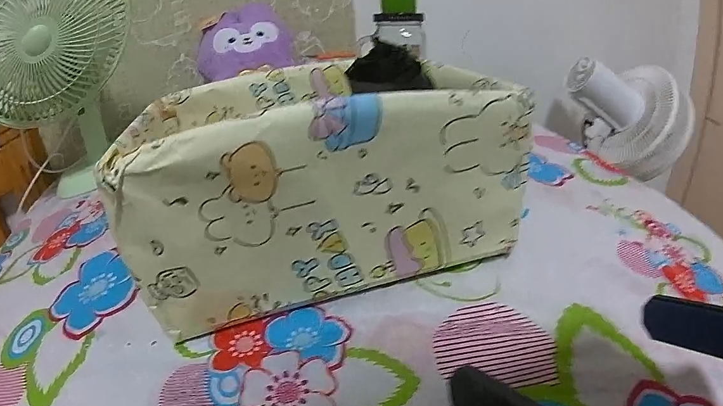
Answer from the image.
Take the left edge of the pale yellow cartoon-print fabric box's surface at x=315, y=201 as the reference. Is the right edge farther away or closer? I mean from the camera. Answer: Farther away.
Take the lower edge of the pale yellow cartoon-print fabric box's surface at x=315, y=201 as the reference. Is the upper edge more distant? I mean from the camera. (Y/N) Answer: N
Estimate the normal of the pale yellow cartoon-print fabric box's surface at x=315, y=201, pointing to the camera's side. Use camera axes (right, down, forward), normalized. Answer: x=0.33, y=0.44, z=-0.83
